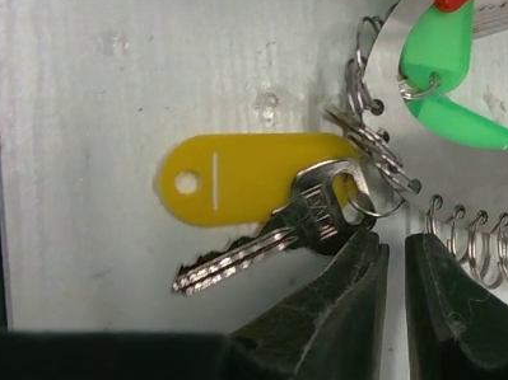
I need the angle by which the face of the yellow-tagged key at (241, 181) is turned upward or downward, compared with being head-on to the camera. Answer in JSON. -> {"direction": "down", "degrees": 2}
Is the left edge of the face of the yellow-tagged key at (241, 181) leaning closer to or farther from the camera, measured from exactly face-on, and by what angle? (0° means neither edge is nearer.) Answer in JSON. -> {"direction": "closer", "degrees": 8}
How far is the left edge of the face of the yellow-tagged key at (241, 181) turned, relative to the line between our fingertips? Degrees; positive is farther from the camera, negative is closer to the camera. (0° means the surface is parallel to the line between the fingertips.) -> -24
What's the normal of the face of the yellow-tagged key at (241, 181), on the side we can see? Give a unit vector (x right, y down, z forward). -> [0.15, 0.06, -0.99]
